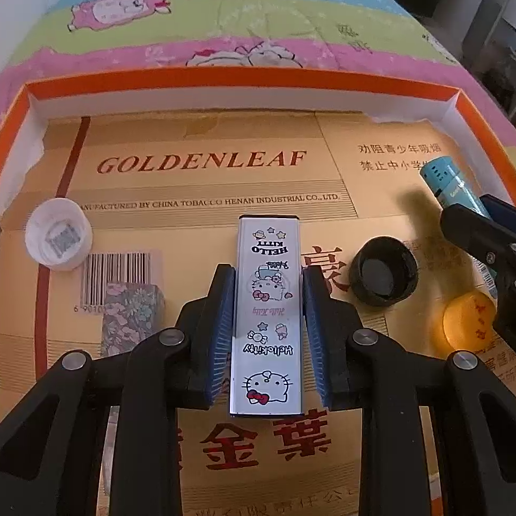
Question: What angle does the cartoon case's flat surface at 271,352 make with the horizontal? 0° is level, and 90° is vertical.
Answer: 11°

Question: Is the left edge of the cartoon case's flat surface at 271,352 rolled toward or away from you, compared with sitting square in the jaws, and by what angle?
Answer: 2° away

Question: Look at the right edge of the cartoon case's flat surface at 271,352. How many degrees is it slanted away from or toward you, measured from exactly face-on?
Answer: 1° toward

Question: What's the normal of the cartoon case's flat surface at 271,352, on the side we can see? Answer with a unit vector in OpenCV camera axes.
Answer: x=-0.05, y=-0.36, z=-0.93

